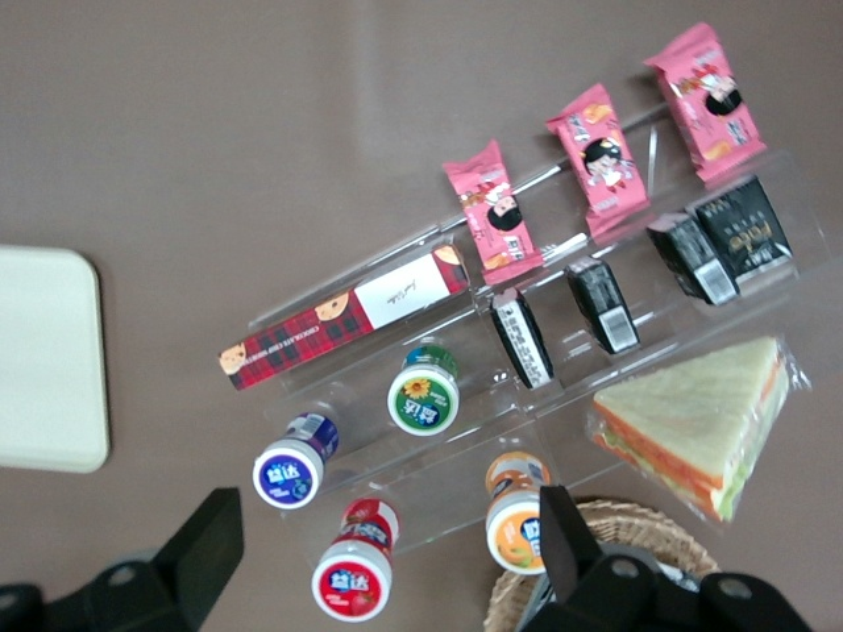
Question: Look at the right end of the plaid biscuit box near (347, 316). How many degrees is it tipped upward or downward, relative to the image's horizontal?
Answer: 26 deg up

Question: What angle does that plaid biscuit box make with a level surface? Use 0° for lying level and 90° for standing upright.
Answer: 1 deg

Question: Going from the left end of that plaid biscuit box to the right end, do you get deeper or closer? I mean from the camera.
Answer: Closer

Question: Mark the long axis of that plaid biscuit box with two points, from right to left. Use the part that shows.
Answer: (462, 261) and (225, 375)

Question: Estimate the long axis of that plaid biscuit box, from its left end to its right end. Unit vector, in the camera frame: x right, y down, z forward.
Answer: [0.89, -0.42, -0.17]

